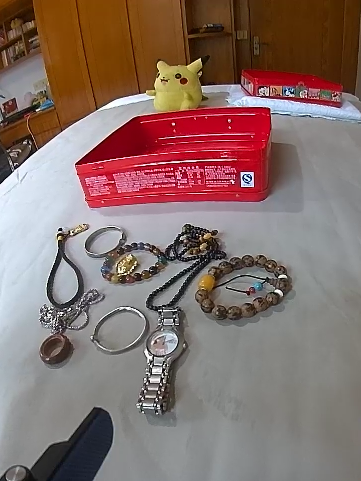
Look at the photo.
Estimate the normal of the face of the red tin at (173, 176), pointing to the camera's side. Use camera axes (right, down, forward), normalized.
(-0.23, 0.59, -0.77)
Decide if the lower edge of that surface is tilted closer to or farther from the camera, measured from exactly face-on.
farther
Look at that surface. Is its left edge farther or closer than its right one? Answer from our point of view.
farther
